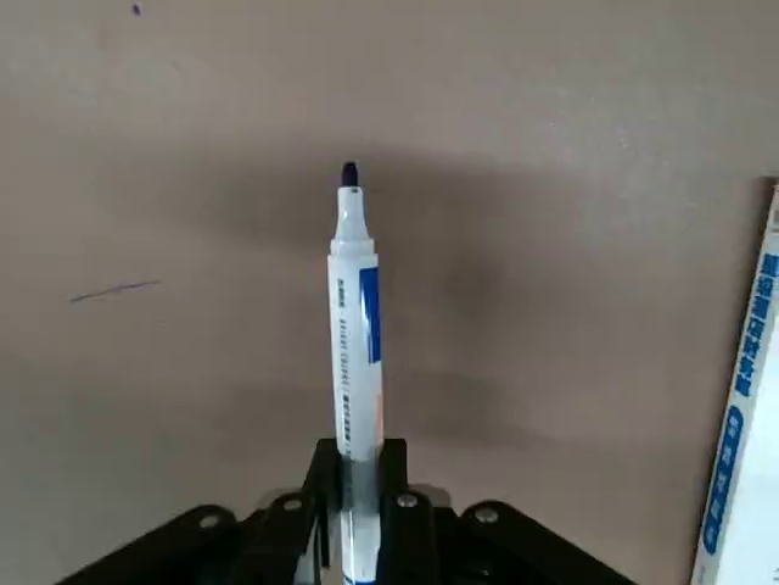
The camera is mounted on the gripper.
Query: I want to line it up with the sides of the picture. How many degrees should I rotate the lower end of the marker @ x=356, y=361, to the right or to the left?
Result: turn it 1 degree left
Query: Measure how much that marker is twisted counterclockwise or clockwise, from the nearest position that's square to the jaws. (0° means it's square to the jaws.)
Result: 0 degrees
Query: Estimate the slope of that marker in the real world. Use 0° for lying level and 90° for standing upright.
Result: 6 degrees
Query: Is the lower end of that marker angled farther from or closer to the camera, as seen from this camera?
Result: farther
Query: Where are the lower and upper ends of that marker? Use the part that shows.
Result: x=361, y=584 and x=351, y=162
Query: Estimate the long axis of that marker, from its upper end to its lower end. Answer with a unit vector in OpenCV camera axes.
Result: (0.02, 0.99, 0.10)
